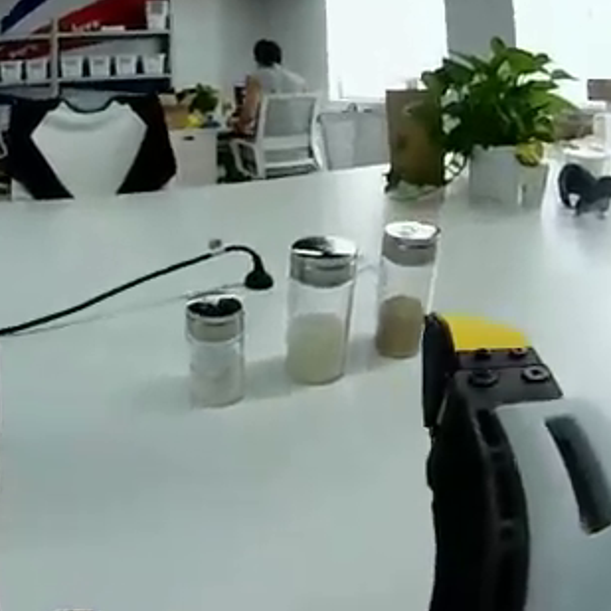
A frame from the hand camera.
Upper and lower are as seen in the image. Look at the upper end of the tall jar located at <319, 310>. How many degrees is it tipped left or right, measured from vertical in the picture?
Right by 4°.
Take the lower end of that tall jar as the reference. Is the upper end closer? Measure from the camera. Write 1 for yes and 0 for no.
1
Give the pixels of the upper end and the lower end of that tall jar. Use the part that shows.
<323, 236> and <311, 384>
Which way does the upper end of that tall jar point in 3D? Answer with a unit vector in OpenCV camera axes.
x=0.04, y=-0.89, z=-0.46
